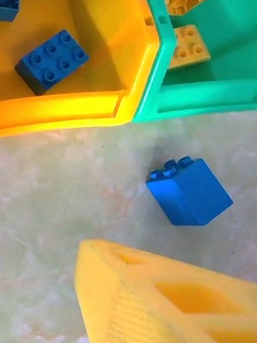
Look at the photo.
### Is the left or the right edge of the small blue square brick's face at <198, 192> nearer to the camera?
the left edge

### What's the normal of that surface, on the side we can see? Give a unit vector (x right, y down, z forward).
(0.53, -0.15, -0.84)

